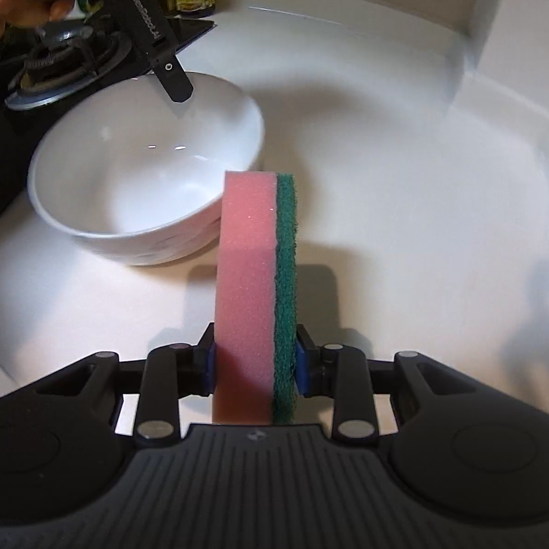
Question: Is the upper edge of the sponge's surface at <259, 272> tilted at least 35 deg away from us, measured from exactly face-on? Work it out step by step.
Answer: Normal (right, down, forward): x=0.03, y=-0.36, z=-0.93
Result: no

